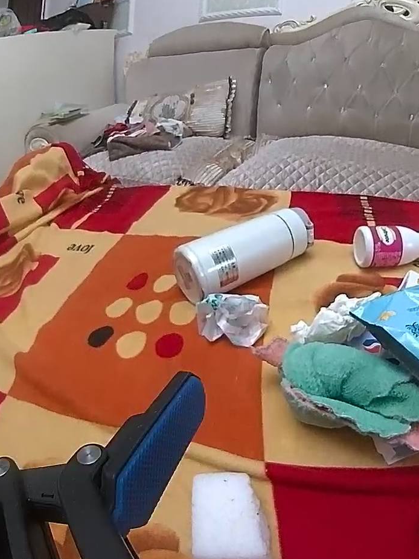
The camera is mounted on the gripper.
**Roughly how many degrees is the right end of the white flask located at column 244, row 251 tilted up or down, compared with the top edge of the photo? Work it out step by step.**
Ends: right column 312, row 223; left column 177, row 281
Result: 23° up.

